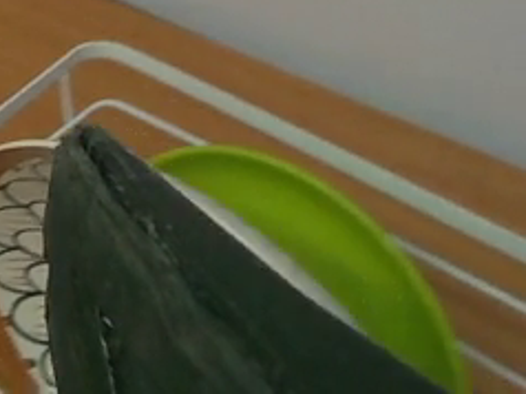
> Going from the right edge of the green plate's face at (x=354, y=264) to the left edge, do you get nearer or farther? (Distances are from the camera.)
Farther
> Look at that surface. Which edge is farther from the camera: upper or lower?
The lower edge
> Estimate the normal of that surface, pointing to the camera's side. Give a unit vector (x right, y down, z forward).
(-0.50, 0.27, -0.83)
